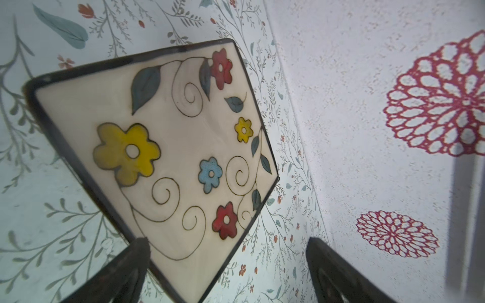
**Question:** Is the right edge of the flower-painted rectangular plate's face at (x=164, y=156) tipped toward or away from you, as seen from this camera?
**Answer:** Away

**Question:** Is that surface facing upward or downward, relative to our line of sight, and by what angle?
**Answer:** Up by 1 degree

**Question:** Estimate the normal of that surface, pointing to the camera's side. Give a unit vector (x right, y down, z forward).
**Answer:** [0.78, -0.04, -0.62]

